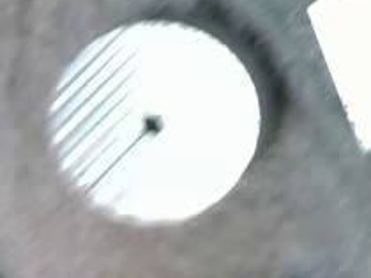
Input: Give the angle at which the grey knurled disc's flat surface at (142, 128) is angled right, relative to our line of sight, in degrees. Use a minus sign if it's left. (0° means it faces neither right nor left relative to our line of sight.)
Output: -17
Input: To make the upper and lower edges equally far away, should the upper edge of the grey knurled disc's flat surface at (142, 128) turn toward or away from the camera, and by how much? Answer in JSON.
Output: {"turn": "away", "degrees": 11}
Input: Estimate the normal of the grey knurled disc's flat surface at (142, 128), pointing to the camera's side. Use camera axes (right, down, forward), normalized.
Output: (-0.26, 0.20, -0.94)
